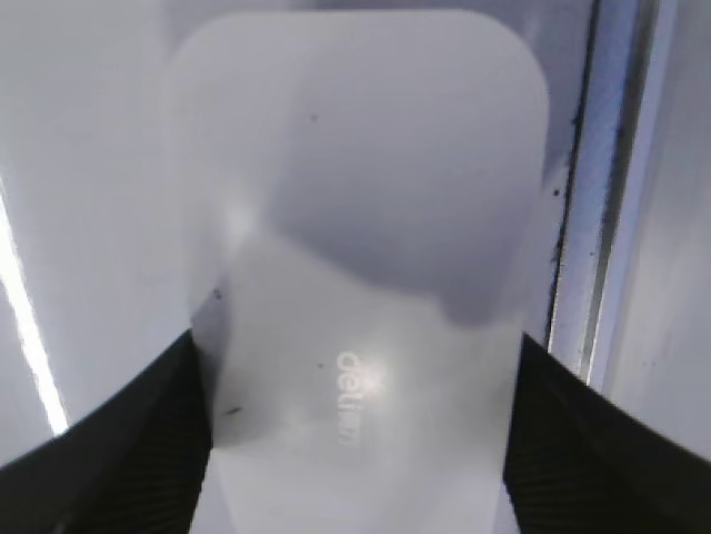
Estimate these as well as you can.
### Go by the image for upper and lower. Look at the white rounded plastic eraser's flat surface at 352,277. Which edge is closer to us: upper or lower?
upper

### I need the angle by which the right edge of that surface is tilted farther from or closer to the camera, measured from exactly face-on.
closer by 4°

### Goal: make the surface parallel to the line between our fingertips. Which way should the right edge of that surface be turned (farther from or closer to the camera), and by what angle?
turn it farther from the camera by 4°

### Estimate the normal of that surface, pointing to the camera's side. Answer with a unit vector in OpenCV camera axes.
[-0.05, 0.42, -0.91]

